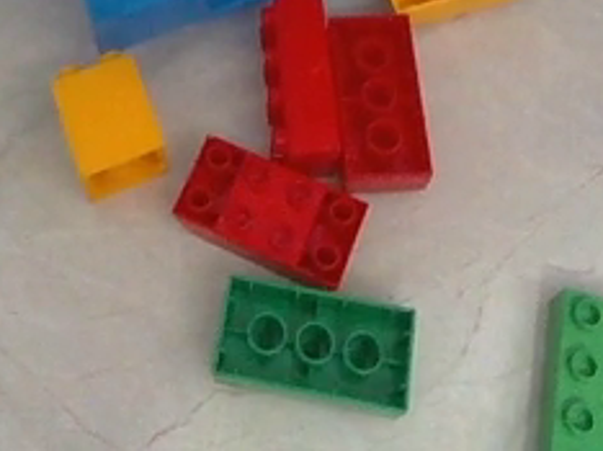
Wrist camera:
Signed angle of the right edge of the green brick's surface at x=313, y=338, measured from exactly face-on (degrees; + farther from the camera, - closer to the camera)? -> 3
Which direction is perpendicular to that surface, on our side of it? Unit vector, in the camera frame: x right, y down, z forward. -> x=0.04, y=-0.18, z=-0.98
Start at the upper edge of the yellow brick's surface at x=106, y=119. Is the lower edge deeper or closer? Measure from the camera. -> closer
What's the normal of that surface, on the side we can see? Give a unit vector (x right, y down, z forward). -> x=0.05, y=-0.24, z=-0.97
